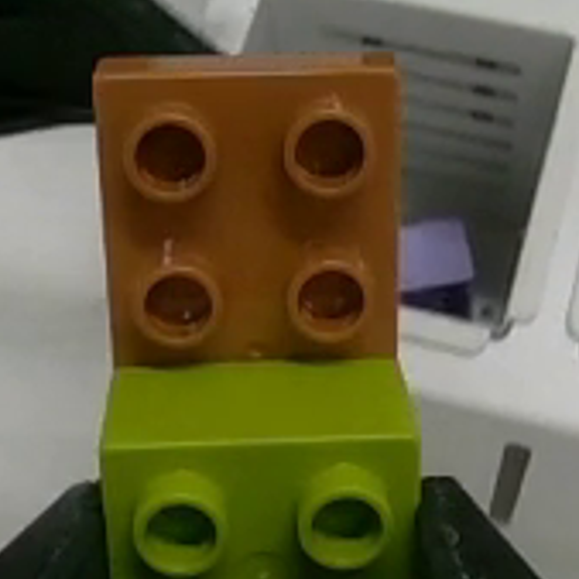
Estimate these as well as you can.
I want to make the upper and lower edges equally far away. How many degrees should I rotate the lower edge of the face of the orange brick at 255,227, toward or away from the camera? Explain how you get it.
Normal (right, down, forward): [0.04, 0.25, -0.97]
Result: turn it toward the camera by 12°
